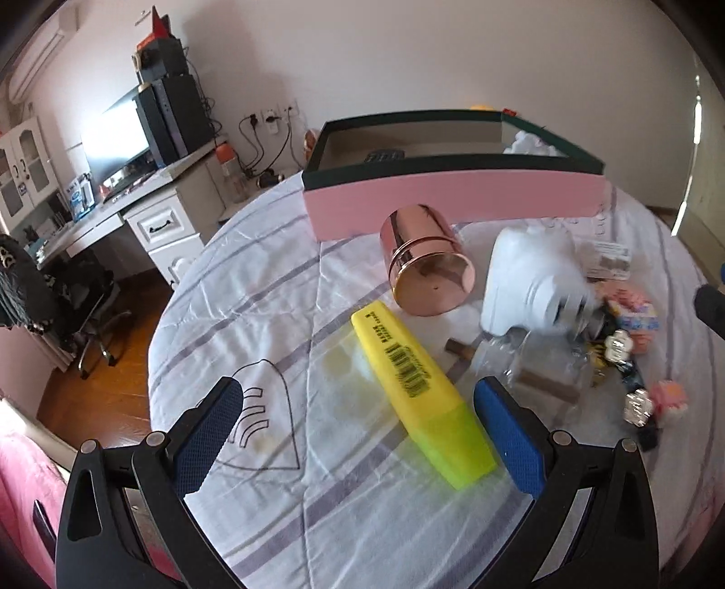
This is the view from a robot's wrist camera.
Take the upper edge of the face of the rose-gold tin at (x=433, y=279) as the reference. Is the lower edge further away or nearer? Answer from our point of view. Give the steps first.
Normal (right, down, forward): x=0.10, y=0.58, z=-0.81
Result: Further away.
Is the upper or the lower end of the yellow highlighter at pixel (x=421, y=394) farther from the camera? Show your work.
Ends: upper (x=364, y=306); lower (x=476, y=481)
Axis, lower to upper (right, down, forward): x=-0.39, y=-0.58, z=0.72
Result: The upper end.
